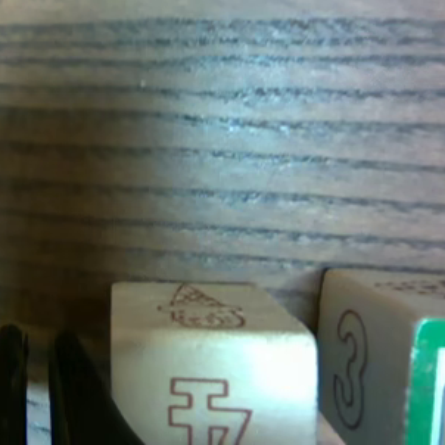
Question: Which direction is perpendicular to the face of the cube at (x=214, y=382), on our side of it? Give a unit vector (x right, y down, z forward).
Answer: x=0.22, y=0.01, z=-0.98

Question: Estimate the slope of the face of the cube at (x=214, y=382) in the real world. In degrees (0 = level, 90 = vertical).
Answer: 7 degrees

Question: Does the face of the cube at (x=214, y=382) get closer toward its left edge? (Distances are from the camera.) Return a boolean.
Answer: True

